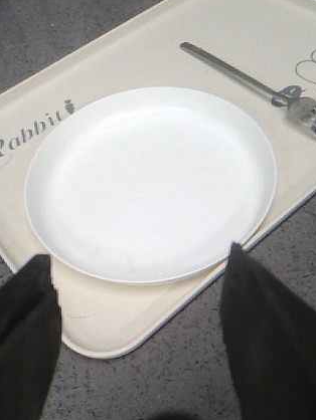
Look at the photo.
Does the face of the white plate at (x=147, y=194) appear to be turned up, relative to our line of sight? Yes
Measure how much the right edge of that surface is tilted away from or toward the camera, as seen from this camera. Toward by 10°
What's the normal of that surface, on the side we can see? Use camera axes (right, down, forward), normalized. (-0.12, -0.56, -0.82)
